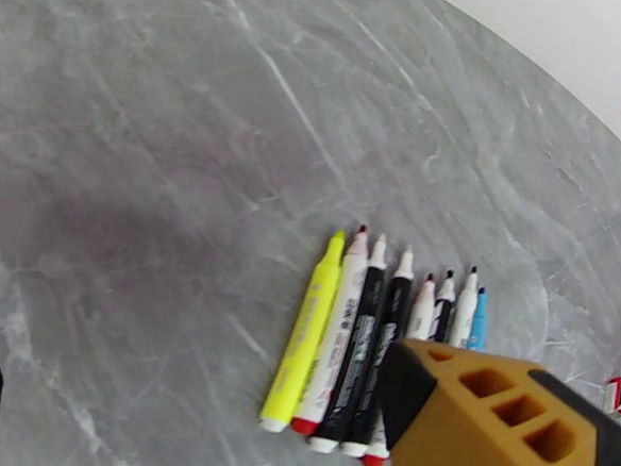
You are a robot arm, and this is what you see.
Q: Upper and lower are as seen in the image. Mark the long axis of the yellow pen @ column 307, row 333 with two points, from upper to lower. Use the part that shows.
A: column 338, row 230 and column 269, row 431
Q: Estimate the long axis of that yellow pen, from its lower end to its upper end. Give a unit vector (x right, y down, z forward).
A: x=0.26, y=-0.84, z=0.47
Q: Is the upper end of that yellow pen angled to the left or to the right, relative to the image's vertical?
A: Right.
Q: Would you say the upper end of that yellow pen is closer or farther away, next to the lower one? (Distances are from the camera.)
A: Farther away.
